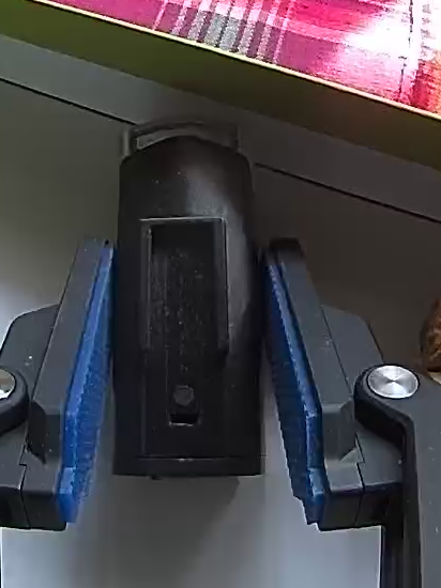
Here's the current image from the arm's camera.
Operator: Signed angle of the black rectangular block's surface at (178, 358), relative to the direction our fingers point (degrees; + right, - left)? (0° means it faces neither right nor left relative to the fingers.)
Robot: -5
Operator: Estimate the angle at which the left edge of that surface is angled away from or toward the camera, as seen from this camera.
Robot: 4° away
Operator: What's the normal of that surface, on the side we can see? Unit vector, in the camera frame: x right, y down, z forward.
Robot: [-0.01, -0.17, -0.99]
